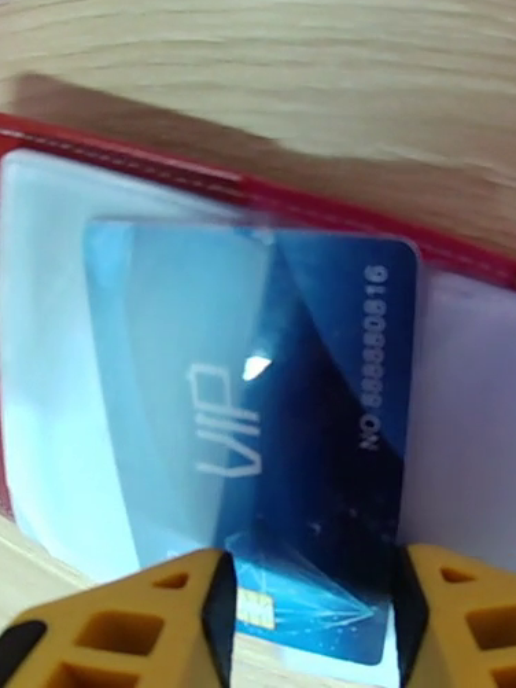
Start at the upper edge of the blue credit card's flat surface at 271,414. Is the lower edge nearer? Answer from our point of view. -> no
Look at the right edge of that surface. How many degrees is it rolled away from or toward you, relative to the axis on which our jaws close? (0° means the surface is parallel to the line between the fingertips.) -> toward by 20 degrees
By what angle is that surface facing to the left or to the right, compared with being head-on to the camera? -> left by 26 degrees
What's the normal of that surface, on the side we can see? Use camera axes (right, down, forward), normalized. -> [-0.41, 0.35, -0.84]
